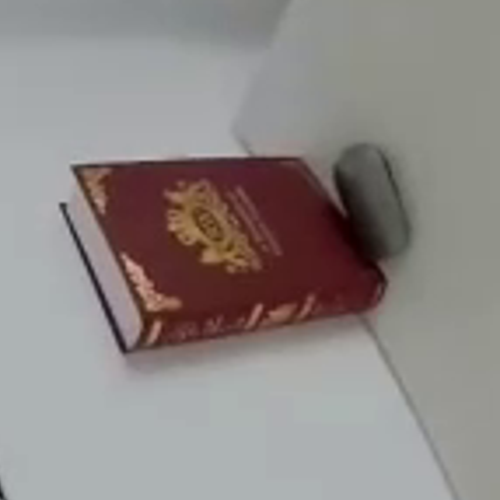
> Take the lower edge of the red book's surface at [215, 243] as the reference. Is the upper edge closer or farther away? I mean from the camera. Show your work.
Normal (right, down, forward): x=0.42, y=-0.62, z=-0.66
Result: Farther away
